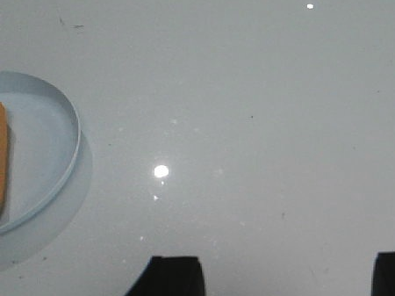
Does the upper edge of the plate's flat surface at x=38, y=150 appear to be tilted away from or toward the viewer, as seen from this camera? away from the viewer
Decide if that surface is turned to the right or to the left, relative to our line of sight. to the left
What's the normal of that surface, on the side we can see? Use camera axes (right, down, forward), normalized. x=-0.09, y=-0.57, z=-0.82
